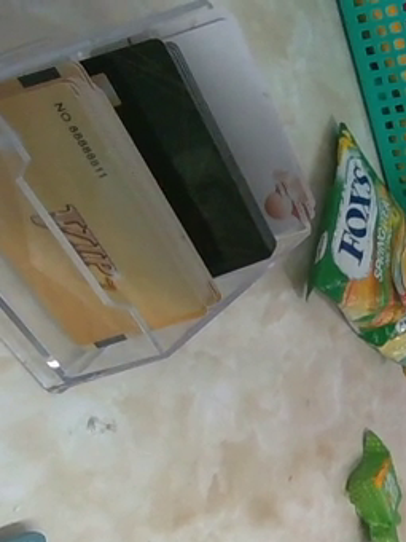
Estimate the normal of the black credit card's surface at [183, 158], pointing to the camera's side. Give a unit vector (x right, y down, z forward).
[-0.10, 0.42, -0.90]
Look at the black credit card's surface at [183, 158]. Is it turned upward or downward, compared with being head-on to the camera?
down
